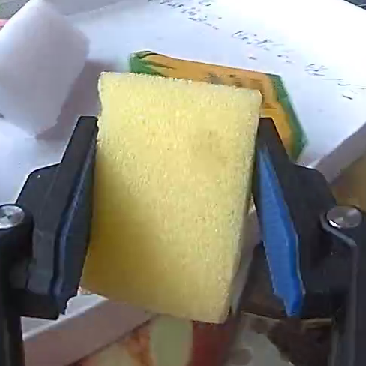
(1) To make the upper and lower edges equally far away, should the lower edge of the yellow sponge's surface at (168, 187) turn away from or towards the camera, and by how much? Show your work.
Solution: Normal (right, down, forward): x=-0.06, y=0.02, z=-1.00
Result: turn it 1 degree towards the camera
